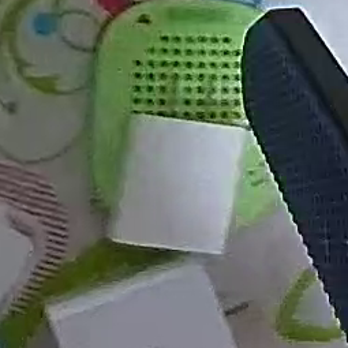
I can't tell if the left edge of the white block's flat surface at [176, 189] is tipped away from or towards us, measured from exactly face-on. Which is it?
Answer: Towards us.
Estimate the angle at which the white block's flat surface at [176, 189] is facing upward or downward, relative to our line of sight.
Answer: 3° downward.
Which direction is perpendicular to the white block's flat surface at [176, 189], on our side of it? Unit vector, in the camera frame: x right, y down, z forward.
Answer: [0.16, 0.03, -0.99]
